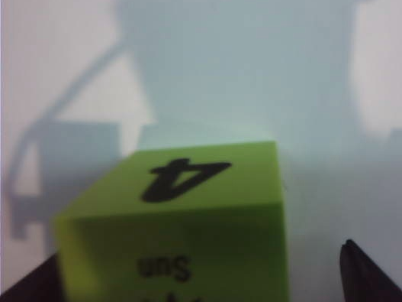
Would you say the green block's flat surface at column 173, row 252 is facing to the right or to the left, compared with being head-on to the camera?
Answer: to the left
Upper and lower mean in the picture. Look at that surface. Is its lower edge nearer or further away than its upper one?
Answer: further away
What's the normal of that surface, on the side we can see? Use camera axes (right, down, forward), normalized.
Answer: (-0.13, 0.26, -0.96)
